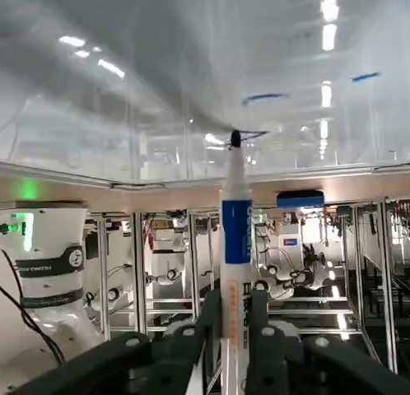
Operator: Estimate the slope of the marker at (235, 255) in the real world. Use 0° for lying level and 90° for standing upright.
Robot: 84°
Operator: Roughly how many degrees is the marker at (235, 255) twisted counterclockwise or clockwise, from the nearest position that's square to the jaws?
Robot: clockwise by 1°
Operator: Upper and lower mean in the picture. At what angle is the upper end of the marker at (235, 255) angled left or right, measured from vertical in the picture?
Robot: right by 1°
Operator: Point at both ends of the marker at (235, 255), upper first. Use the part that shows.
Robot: (237, 131) and (234, 394)
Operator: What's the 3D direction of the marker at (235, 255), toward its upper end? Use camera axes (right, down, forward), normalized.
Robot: [0.01, -1.00, -0.04]
